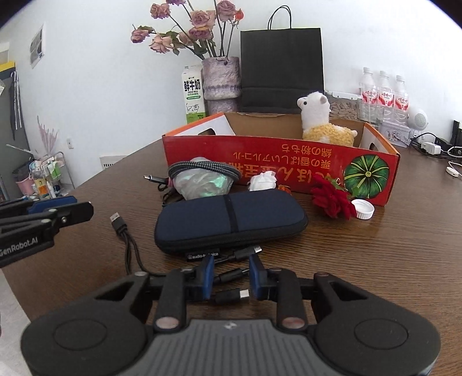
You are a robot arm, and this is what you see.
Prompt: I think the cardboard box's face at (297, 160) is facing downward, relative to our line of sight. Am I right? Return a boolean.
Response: True

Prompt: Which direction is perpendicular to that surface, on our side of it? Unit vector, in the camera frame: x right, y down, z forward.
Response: x=-0.38, y=0.49, z=-0.78

